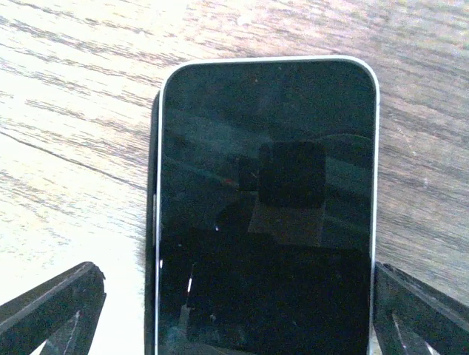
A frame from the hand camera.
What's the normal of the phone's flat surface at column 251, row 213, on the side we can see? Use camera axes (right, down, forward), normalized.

x=-0.10, y=0.00, z=-0.99

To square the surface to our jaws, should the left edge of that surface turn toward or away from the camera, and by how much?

turn it toward the camera by 6°

